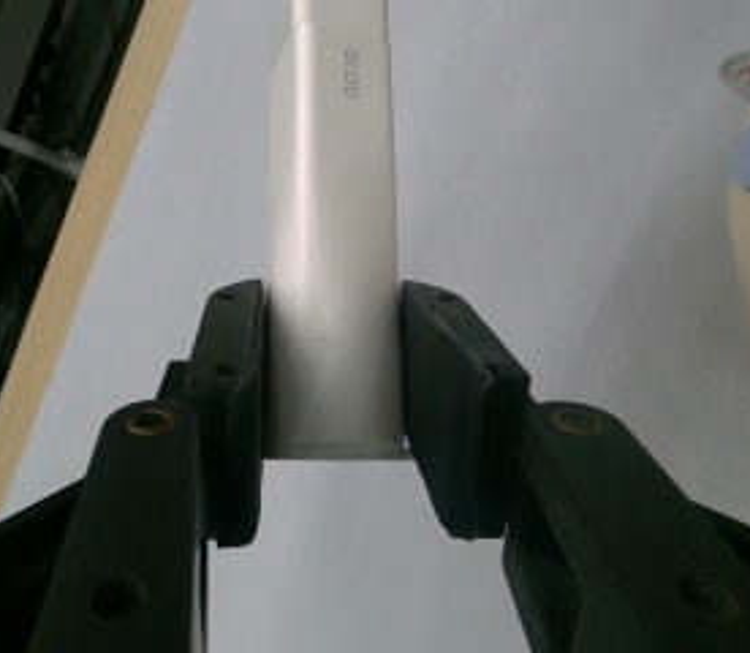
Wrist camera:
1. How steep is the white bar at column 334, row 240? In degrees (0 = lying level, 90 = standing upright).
1°
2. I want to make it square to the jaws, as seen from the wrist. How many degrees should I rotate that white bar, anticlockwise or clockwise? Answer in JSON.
{"turn": "none", "degrees": 0}
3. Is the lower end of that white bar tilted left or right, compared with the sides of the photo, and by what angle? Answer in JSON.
{"direction": "right", "degrees": 1}
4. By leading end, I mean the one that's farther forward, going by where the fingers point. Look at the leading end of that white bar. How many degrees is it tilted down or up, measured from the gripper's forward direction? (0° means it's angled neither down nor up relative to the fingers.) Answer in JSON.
{"direction": "up", "degrees": 62}
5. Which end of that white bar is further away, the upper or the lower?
upper
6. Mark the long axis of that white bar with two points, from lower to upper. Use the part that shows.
column 337, row 458 and column 331, row 0
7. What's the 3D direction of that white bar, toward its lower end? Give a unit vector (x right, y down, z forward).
x=0.02, y=0.98, z=-0.18
